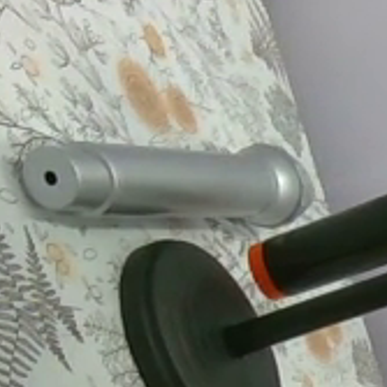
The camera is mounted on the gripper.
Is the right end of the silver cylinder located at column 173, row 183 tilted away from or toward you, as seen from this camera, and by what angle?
away by 61°
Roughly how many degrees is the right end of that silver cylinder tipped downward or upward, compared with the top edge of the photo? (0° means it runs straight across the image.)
down by 4°
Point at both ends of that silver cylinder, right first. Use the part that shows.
column 309, row 192 and column 21, row 173
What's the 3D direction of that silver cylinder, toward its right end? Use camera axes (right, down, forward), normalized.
x=0.49, y=-0.01, z=0.87
